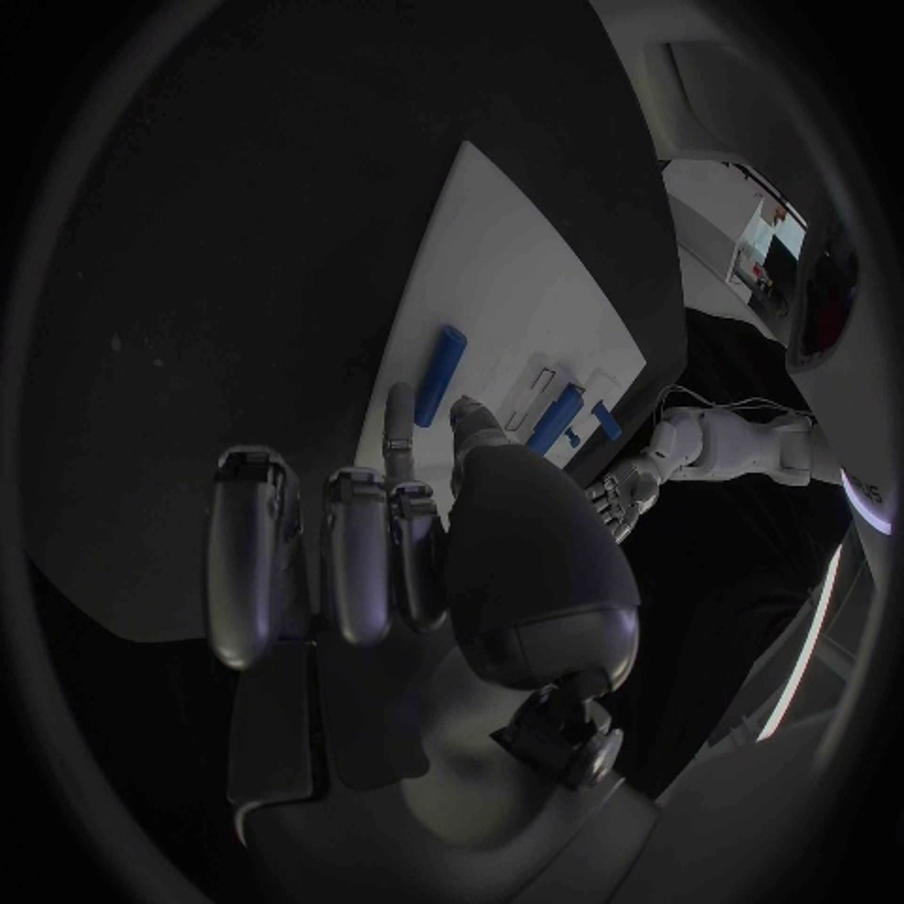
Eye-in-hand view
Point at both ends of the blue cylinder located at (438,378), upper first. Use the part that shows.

(457,330) and (419,425)

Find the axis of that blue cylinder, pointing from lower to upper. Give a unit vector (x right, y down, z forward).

[0.43, -0.67, -0.60]

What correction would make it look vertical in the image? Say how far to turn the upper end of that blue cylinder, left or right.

Turn it 22 deg left.

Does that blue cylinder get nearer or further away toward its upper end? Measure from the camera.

Nearer.

